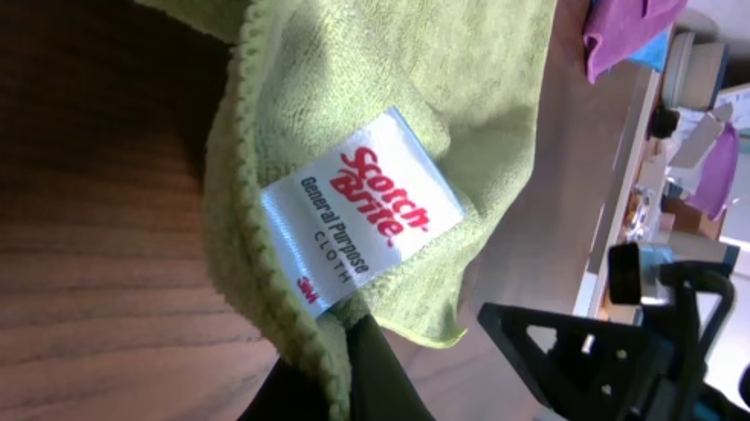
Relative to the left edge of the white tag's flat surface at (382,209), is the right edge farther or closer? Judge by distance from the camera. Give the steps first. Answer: Normal (right, down, forward): x=0.50, y=-0.20, z=-0.84
Result: farther
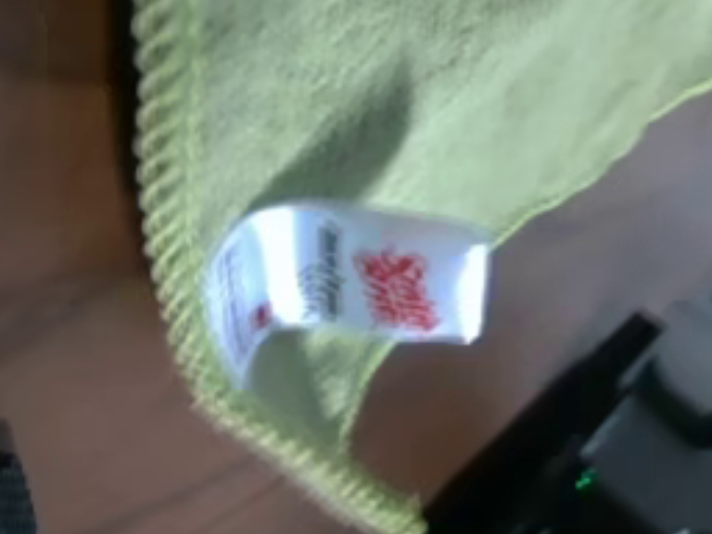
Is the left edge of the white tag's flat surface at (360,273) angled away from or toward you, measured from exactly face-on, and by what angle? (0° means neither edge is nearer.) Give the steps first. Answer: Normal (right, down, forward): x=-0.12, y=0.67, z=-0.73
Result: 9 degrees away
